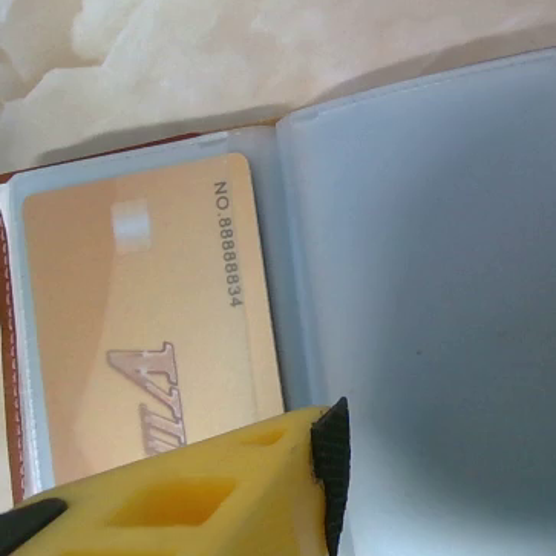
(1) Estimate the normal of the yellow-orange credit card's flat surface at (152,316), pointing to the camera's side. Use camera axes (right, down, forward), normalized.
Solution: x=-0.54, y=0.07, z=-0.84
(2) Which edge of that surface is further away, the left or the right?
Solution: Left.
